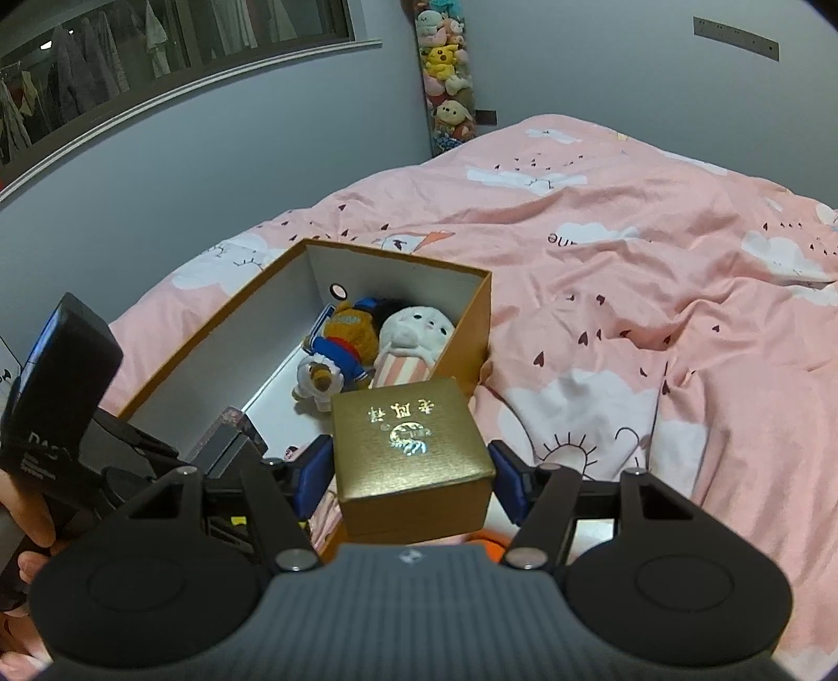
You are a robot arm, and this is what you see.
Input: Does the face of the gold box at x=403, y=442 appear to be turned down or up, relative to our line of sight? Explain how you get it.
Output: Normal (right, down, forward): (-0.01, -0.79, -0.62)
Result: Up.
